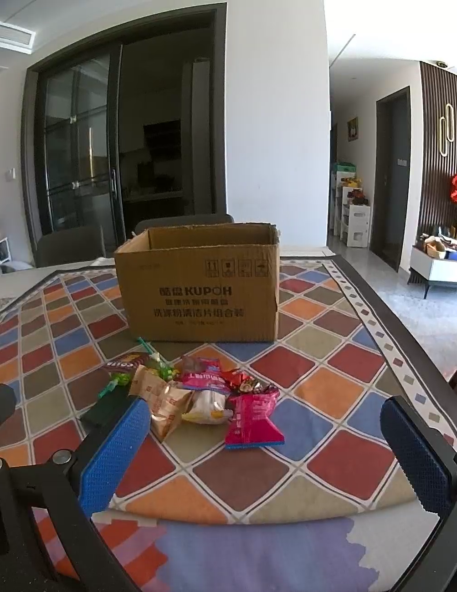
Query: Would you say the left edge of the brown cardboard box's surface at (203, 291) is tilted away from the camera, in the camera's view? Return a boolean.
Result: true
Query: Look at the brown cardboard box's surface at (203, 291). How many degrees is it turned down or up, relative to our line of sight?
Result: 27 degrees down
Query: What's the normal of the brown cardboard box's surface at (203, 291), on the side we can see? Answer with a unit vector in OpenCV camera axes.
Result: [-0.11, 0.46, -0.88]
